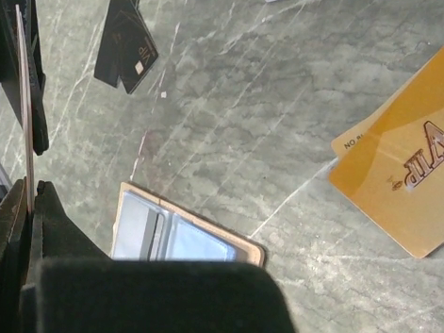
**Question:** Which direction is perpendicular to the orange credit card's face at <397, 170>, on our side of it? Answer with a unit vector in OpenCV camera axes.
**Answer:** (-0.70, -0.04, -0.72)

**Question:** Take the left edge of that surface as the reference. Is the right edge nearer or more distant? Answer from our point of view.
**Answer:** Nearer.

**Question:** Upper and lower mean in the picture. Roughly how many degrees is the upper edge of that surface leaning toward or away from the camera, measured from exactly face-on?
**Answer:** 2° away from the camera.

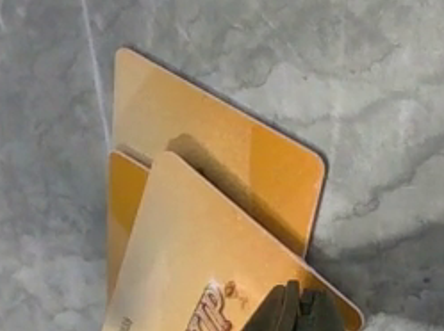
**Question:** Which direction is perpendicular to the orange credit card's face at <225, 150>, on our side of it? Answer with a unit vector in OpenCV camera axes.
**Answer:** (-0.66, 0.37, -0.65)

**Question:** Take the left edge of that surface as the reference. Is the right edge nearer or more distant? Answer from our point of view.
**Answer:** Nearer.

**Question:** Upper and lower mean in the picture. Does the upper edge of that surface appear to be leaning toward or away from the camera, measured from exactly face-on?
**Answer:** Toward the camera.

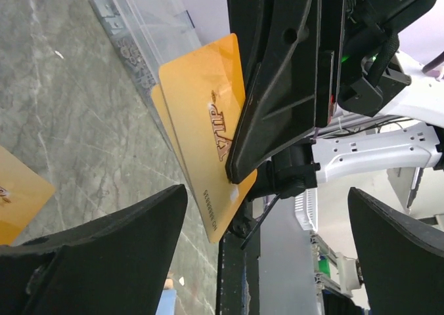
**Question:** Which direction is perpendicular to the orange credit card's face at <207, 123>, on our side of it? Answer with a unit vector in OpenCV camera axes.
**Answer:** (0.87, 0.12, -0.48)

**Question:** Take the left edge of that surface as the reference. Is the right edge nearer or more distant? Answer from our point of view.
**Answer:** More distant.

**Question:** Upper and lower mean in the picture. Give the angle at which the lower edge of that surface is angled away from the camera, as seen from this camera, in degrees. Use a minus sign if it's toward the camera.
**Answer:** 8

